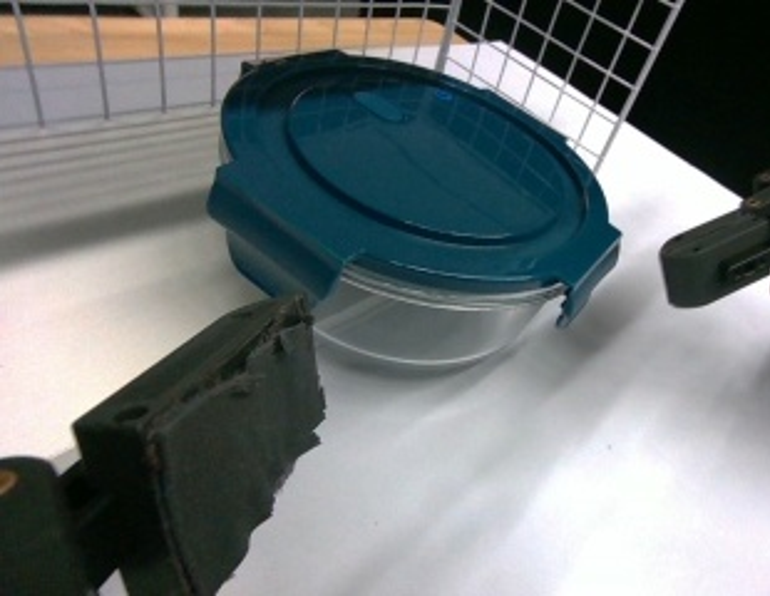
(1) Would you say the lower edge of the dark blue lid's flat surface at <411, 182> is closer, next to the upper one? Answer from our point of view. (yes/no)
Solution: Yes.
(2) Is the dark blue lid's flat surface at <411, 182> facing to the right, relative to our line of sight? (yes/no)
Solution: Yes.
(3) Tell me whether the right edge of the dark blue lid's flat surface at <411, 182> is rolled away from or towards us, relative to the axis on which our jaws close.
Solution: Away from us.
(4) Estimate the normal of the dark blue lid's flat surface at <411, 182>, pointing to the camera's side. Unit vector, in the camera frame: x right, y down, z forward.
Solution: (0.18, -0.67, -0.73)
